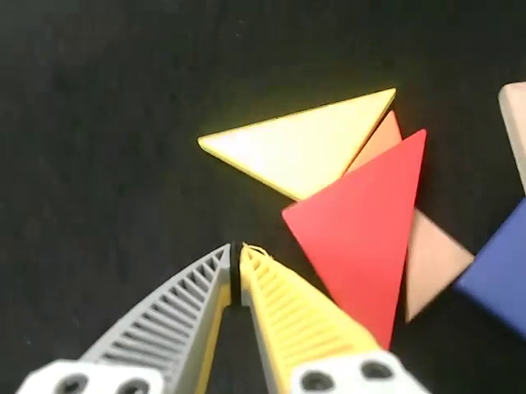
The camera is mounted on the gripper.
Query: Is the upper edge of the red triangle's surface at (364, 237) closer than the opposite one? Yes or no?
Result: no
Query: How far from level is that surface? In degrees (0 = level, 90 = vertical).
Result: 2°
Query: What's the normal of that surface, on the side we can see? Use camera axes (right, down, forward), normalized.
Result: x=-0.16, y=-0.32, z=-0.93
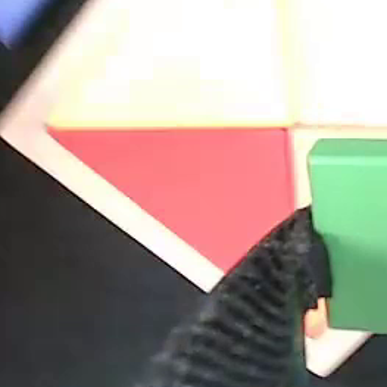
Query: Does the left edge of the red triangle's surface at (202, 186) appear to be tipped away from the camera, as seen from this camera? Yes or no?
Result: yes
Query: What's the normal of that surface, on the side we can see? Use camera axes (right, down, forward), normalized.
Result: x=-0.25, y=0.45, z=-0.86
